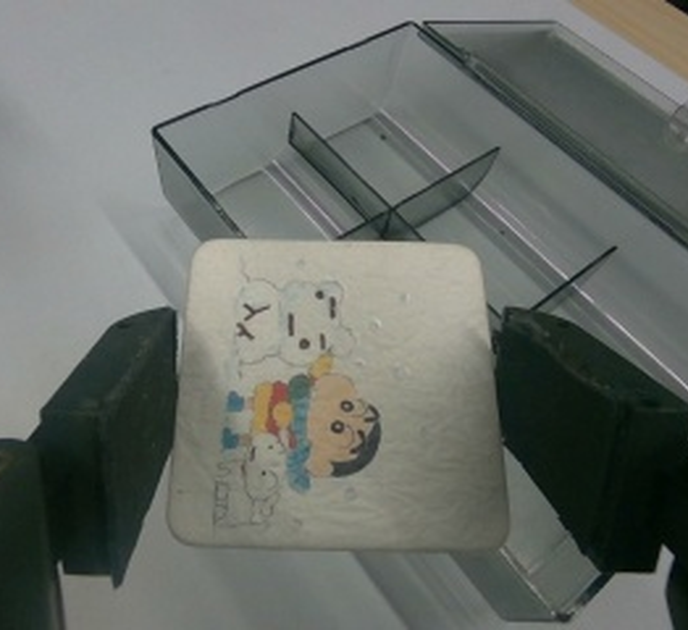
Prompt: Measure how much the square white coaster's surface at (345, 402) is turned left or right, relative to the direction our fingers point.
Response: 0 degrees.

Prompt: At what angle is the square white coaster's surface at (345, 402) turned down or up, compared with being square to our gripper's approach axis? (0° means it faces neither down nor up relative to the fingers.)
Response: Up by 38 degrees.

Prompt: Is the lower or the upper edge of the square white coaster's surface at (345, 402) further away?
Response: The upper edge.

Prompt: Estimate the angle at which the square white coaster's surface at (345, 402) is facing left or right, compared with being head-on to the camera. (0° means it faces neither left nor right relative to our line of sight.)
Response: Right by 6 degrees.

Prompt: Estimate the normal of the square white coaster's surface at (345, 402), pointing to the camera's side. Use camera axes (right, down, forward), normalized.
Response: x=0.09, y=-0.35, z=-0.93

